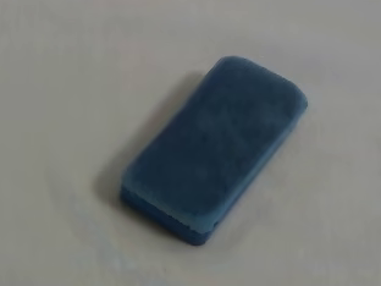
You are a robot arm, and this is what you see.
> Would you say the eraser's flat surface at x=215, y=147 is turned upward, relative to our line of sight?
Yes
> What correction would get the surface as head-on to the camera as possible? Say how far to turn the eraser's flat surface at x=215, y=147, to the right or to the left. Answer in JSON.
{"turn": "left", "degrees": 14}
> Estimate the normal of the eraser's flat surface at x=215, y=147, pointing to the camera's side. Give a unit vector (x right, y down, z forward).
(0.18, -0.55, -0.81)
